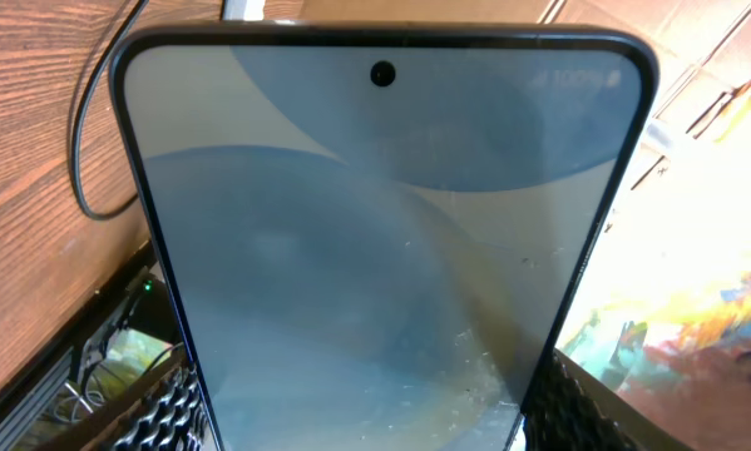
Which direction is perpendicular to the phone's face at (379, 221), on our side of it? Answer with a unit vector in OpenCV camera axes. x=0.06, y=0.52, z=-0.85
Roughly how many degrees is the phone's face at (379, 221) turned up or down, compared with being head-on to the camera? 31 deg down
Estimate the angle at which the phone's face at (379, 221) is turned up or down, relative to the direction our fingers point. 6 deg down
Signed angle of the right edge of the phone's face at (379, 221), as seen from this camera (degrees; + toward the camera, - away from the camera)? -4
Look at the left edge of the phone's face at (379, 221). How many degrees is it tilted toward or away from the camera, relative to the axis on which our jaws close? 1 deg toward
